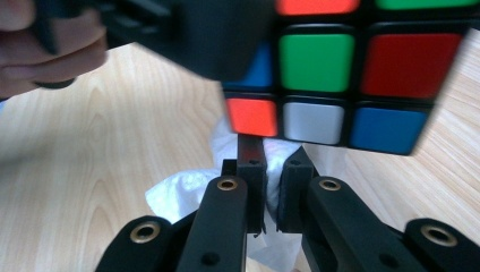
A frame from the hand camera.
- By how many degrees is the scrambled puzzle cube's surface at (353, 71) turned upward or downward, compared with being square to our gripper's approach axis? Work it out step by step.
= Normal (right, down, forward): (-0.32, 0.68, -0.66)
Fingers: (-0.01, -0.31, 0.95)
Result: 28° downward
